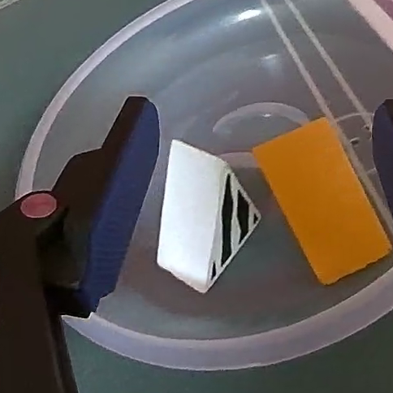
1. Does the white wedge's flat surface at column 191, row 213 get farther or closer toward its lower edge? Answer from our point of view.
farther
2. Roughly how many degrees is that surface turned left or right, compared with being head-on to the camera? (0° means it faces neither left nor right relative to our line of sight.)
43 degrees left
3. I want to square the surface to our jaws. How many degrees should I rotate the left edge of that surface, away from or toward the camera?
turn it 34 degrees toward the camera
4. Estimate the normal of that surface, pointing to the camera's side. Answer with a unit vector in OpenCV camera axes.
(-0.67, 0.16, -0.73)
